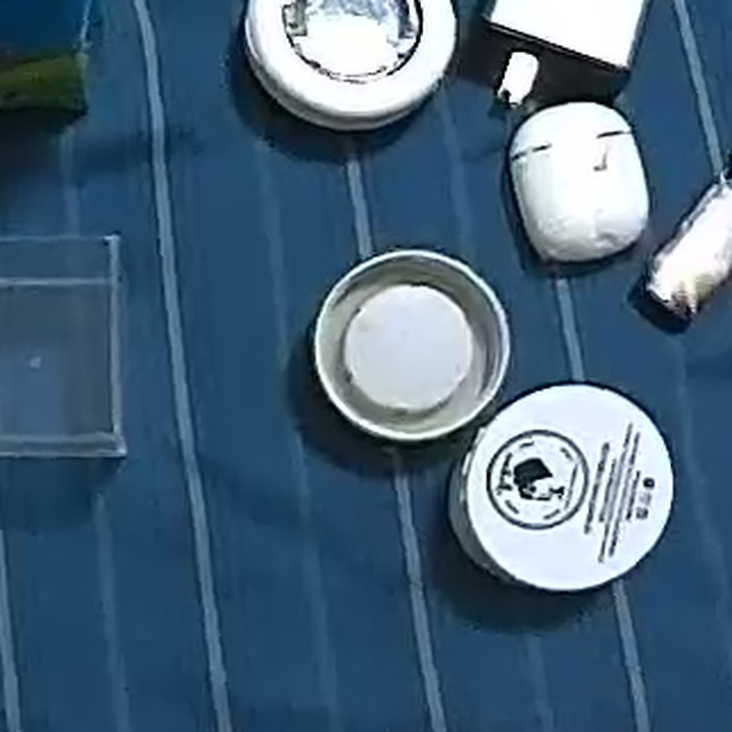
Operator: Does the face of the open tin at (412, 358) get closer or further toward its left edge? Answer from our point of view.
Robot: Closer.
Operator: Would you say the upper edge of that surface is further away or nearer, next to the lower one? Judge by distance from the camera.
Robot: Further away.
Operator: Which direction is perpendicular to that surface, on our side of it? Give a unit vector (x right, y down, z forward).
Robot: x=0.11, y=-0.19, z=-0.98
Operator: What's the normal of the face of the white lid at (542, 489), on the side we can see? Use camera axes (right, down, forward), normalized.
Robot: x=0.09, y=-0.12, z=-0.99
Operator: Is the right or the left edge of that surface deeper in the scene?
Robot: Right.
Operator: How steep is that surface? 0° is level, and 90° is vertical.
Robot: 2°.
